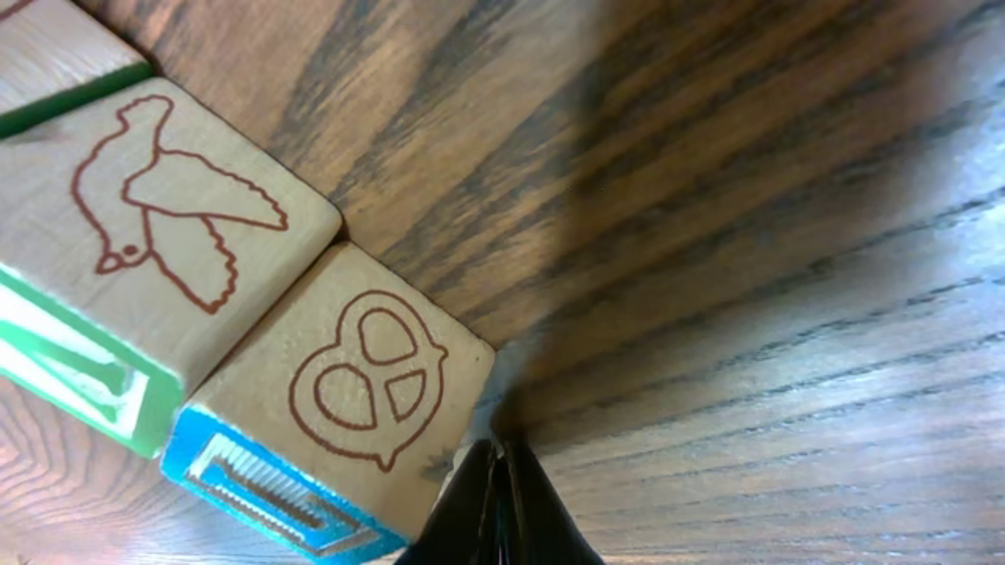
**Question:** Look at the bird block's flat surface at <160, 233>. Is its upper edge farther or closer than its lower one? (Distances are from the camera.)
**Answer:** Farther.

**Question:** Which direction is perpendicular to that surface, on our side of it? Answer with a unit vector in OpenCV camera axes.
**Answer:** (0.48, -0.37, -0.80)

